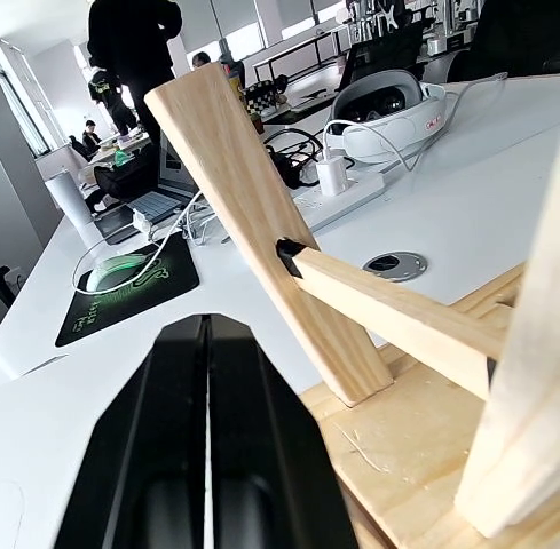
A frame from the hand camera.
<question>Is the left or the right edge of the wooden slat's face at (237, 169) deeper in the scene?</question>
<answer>the right edge</answer>
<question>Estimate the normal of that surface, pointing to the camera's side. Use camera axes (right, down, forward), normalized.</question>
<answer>[0.40, 0.16, -0.90]</answer>
